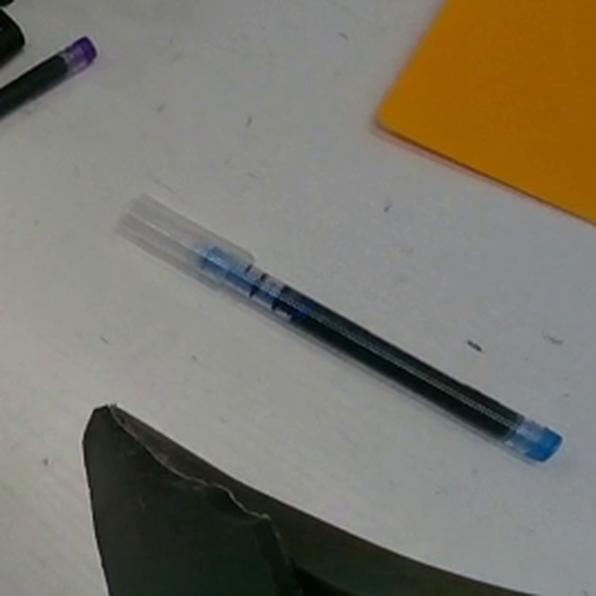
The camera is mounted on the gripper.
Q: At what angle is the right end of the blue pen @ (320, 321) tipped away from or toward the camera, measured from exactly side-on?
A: toward by 2 deg
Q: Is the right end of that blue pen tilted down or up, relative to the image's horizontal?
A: down
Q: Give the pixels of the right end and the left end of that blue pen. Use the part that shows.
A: (552, 455) and (128, 210)
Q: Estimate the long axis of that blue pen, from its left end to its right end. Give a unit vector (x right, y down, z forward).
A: [0.84, 0.53, -0.06]
